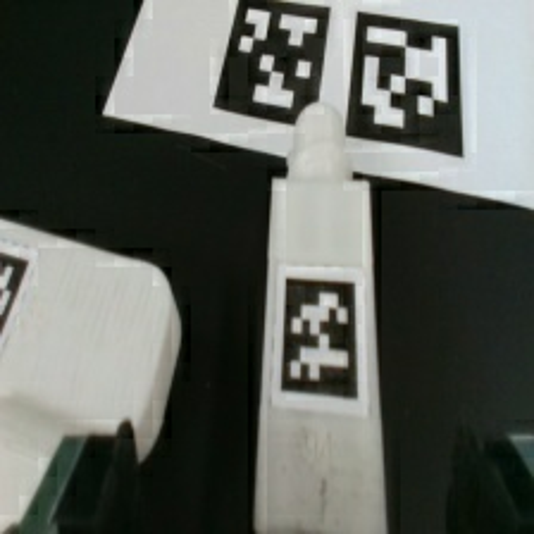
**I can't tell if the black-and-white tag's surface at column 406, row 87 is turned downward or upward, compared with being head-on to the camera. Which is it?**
upward

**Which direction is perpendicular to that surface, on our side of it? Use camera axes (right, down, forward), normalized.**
[-0.08, -0.54, -0.84]

